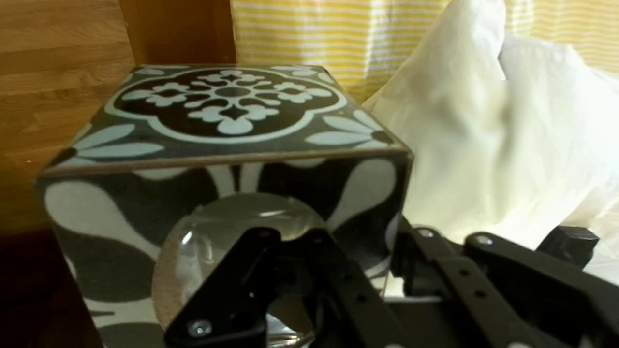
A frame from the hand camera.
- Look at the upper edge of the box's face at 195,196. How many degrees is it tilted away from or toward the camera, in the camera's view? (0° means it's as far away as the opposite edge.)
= toward by 34°
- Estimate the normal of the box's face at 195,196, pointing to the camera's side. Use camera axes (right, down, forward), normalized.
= [0.19, 0.50, -0.84]
